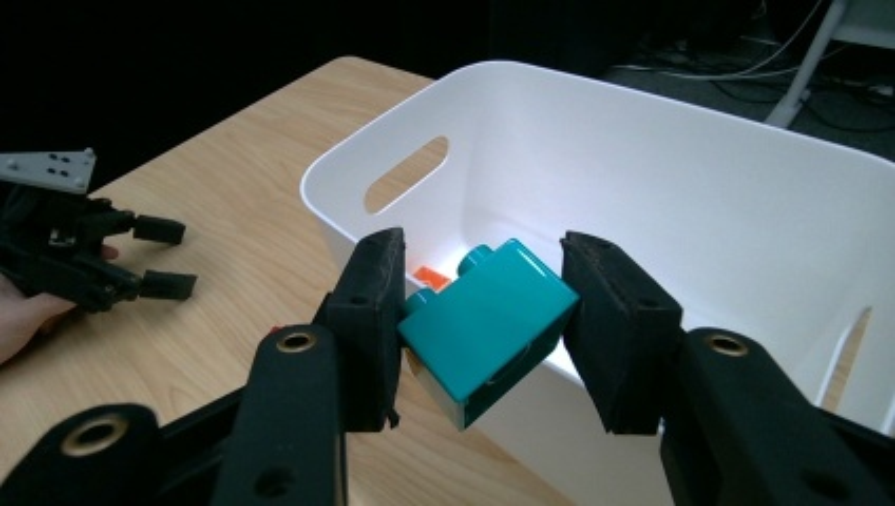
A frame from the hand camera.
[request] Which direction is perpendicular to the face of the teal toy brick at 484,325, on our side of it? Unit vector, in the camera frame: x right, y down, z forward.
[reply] x=-0.09, y=-0.53, z=-0.84
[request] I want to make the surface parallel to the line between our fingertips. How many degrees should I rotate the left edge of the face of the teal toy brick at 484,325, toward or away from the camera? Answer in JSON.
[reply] {"turn": "toward", "degrees": 6}
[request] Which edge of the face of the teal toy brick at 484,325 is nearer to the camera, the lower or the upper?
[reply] lower
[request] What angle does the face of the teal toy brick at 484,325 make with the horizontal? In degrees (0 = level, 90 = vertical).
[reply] 11 degrees
